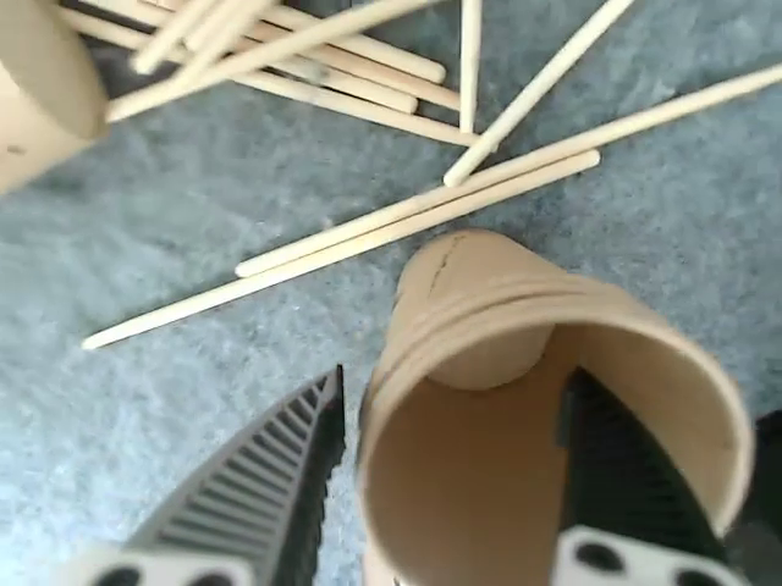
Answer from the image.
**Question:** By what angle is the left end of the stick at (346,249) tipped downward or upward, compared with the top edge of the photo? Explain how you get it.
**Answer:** Ends: left (82,346); right (599,156)
Result: 20 deg down

